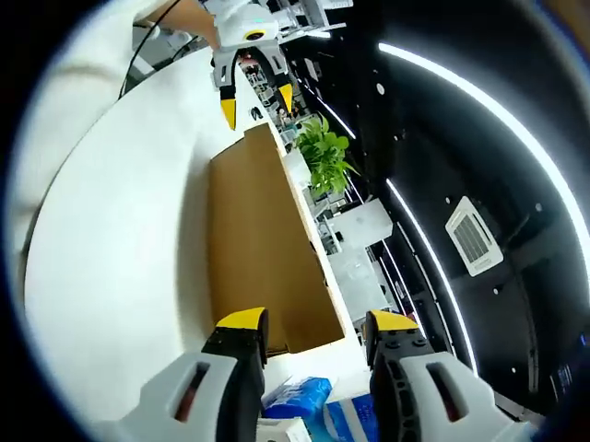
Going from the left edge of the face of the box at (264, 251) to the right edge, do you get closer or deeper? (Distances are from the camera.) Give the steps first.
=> Normal (right, down, forward): x=-0.38, y=-0.42, z=-0.82
Result: Closer
